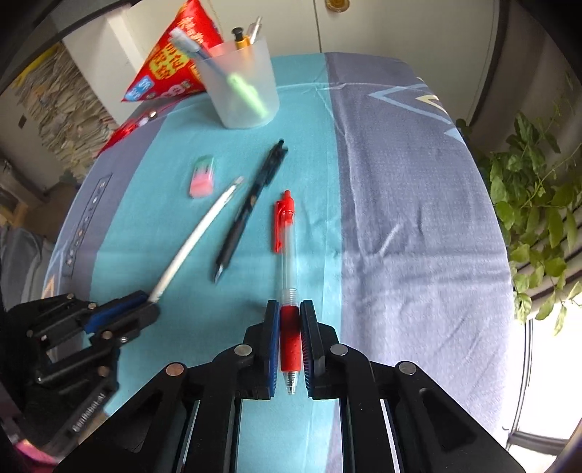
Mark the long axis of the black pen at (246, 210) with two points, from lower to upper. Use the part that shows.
(213, 282) and (283, 140)

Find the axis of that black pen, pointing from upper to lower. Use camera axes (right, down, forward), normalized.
(-0.32, 0.86, -0.40)

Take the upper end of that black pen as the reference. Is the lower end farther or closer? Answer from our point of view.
Closer.

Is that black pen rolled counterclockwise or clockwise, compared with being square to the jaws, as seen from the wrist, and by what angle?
23° clockwise.

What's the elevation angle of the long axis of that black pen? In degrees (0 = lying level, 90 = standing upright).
1°.

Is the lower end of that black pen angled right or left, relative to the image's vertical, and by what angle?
26° left.

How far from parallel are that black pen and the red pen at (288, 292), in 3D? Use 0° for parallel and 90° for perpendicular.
24°.

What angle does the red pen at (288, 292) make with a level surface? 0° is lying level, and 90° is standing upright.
7°.

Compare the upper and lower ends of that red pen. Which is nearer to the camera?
Lower.

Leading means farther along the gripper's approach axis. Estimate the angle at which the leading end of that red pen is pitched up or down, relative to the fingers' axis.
44° up.

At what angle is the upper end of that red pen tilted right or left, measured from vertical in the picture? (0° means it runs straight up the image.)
3° left.

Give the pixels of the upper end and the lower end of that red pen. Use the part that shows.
(283, 190) and (293, 394)

